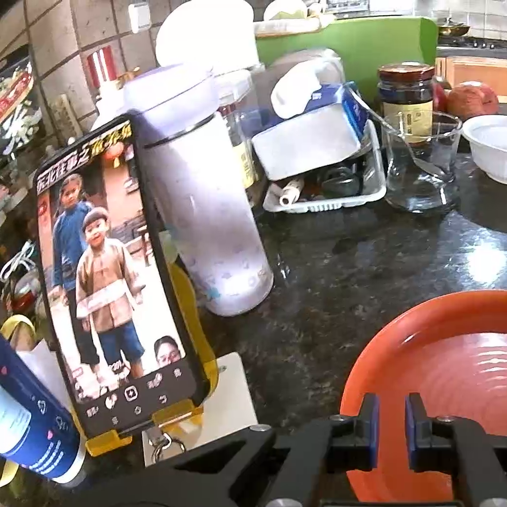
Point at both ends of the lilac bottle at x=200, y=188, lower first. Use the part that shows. x=246, y=311 and x=167, y=64
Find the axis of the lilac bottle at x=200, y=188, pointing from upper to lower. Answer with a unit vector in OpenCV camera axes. [0.27, 0.78, 0.56]
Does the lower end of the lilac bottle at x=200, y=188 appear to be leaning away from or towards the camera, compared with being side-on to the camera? Away from the camera
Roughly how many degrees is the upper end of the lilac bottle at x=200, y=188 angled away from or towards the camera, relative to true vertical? 0°
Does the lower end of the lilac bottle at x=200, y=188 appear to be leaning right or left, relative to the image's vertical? Right
